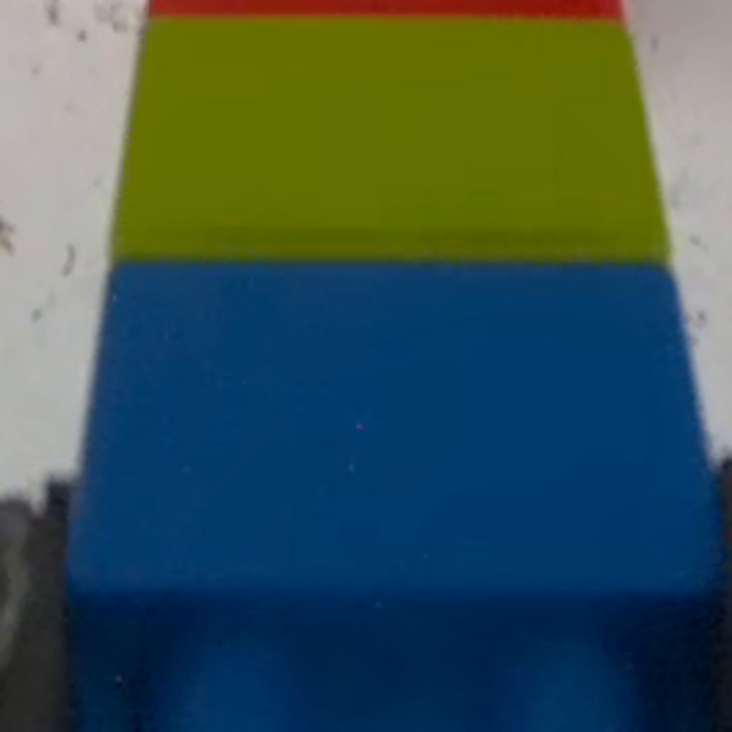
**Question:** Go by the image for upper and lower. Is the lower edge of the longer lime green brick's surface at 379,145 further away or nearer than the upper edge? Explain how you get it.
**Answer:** Normal (right, down, forward): x=0.01, y=-0.69, z=-0.73
Result: Nearer.

